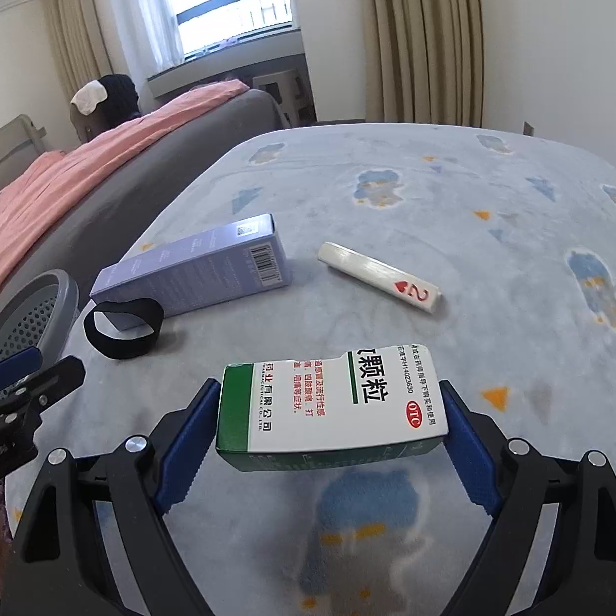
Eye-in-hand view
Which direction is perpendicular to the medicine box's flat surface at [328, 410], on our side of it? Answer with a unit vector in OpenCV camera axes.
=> [-0.10, -0.65, -0.76]
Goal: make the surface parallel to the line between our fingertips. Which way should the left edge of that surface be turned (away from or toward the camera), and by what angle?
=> turn it 3° toward the camera
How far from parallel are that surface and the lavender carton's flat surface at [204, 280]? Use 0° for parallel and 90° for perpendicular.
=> 85°
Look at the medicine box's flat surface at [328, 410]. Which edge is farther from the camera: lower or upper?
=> upper
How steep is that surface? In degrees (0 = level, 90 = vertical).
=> 5°
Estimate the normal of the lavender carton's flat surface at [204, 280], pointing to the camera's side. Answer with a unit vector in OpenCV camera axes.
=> [0.17, 0.67, -0.72]
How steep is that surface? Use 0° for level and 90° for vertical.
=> 86°
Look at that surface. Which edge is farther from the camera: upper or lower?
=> lower
